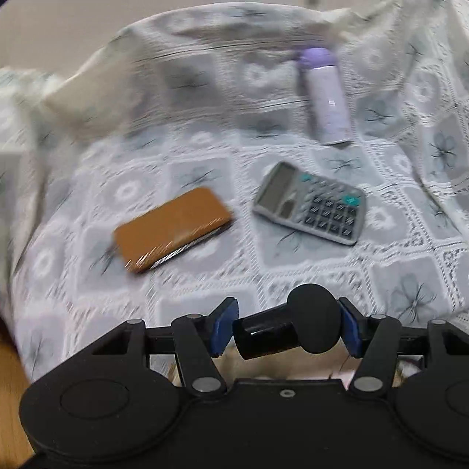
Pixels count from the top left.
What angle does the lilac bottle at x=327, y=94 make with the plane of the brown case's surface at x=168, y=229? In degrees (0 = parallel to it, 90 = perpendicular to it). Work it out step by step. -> Ends: lower x=339, y=143; upper x=312, y=47
Axis, upper to lower (right, down, forward): [0.35, 0.88, 0.34]
Other normal: [-0.02, -0.60, -0.80]
Result: 53 degrees.
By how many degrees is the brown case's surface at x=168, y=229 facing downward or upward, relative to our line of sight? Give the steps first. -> Normal (right, down, forward): [-0.02, -0.60, -0.80]
Result: 39 degrees up.
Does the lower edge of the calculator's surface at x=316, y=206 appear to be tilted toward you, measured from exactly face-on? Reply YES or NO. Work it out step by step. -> Normal (right, down, forward): [-0.04, -0.61, -0.79]
Result: YES
